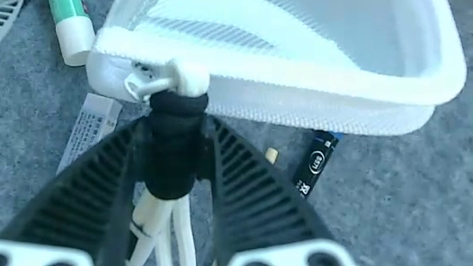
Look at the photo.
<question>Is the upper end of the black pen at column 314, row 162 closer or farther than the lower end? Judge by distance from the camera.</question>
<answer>Farther</answer>
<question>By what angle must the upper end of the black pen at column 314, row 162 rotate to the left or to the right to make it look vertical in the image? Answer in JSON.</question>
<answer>{"turn": "left", "degrees": 27}</answer>
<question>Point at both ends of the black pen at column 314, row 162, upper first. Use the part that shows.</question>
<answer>column 329, row 131 and column 298, row 193</answer>
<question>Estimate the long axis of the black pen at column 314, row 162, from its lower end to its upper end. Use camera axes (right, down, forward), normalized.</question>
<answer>[0.51, -0.85, 0.14]</answer>
